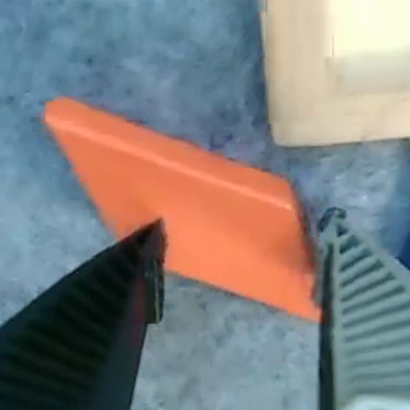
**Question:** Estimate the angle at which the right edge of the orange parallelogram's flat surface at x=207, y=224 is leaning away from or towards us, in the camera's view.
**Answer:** towards us by 6°

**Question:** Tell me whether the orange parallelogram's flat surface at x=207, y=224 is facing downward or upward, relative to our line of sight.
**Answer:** downward

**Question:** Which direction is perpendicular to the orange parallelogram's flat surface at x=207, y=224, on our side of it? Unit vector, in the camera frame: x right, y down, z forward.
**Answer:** [-0.09, 0.58, -0.81]

